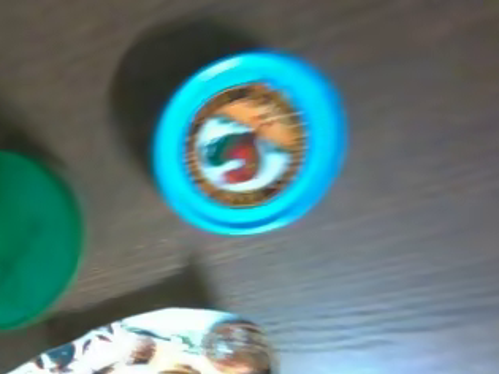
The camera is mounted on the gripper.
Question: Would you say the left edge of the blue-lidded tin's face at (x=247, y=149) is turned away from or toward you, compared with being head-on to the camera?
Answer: toward

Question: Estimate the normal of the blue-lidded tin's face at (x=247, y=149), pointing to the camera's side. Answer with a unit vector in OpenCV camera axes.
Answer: [0.24, 0.05, -0.97]

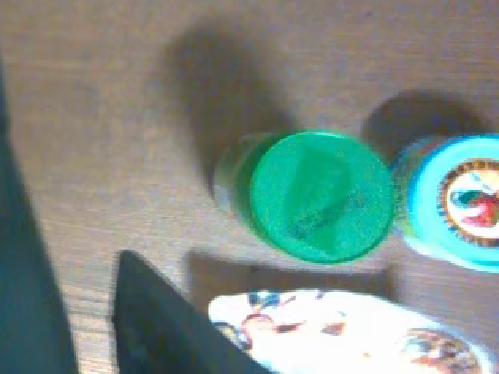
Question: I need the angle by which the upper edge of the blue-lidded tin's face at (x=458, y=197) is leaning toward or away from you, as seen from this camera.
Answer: 6 degrees toward

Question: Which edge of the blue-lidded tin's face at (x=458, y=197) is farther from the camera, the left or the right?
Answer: right

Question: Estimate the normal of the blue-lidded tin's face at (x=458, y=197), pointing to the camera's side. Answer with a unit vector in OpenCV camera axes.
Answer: [0.32, 0.10, -0.94]

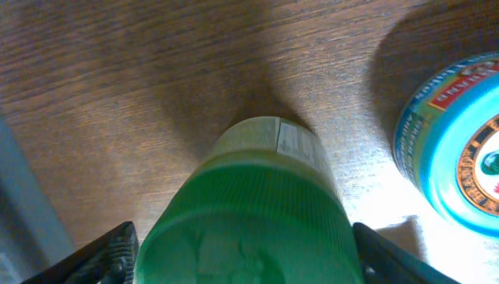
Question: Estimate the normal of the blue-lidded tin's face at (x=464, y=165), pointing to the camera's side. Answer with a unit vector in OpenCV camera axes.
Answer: [-0.10, 0.34, -0.94]

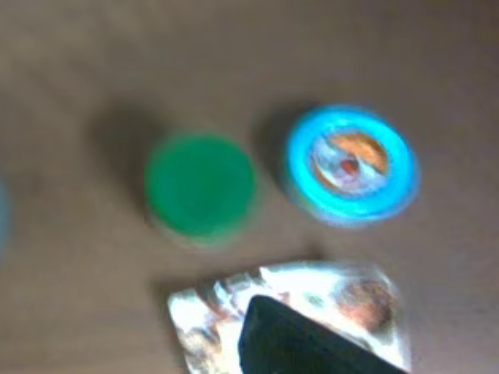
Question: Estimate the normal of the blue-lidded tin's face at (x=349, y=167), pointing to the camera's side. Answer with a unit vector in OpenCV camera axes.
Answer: [0.16, -0.21, -0.96]

